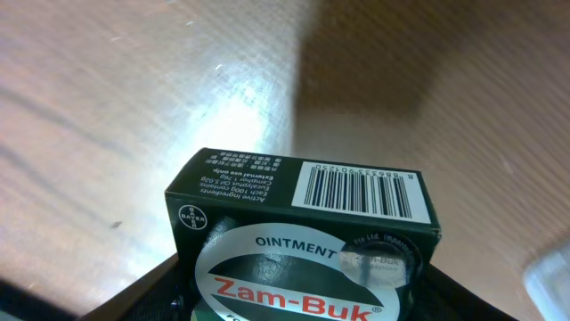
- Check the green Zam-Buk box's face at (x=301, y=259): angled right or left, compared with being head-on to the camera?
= Left
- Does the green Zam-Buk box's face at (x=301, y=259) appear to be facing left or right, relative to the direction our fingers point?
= Left
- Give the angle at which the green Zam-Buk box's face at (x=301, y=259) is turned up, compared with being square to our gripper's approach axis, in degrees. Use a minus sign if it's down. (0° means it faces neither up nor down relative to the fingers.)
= -3
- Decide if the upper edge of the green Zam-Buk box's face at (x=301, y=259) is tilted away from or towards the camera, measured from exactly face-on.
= Towards the camera
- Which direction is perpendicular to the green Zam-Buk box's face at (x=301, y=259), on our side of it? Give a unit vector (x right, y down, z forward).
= x=-0.20, y=0.48, z=-0.85
